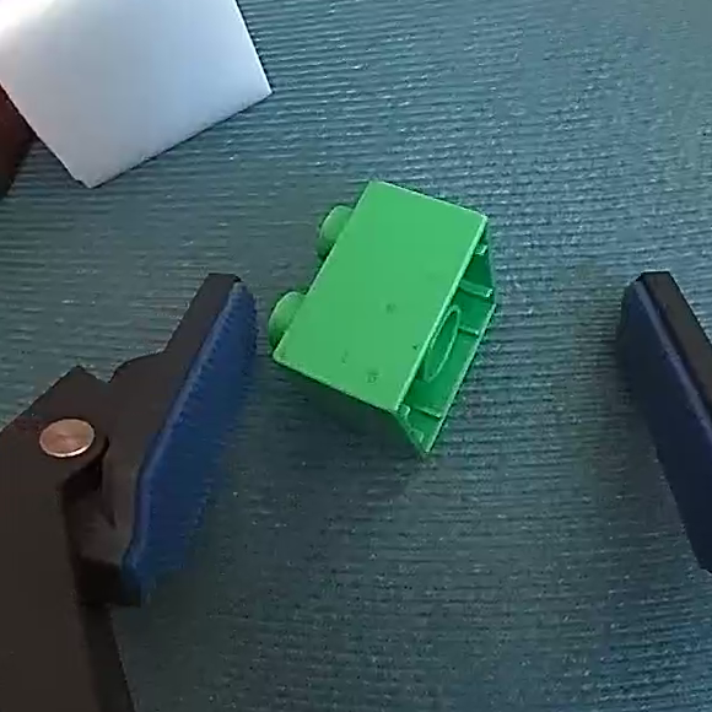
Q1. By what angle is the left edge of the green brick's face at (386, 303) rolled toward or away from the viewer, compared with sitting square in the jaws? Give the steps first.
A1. Normal (right, down, forward): (-0.19, -0.32, -0.93)
Line between the fingertips: (1.00, 0.02, -0.10)
Result: Away from the viewer by 6 degrees

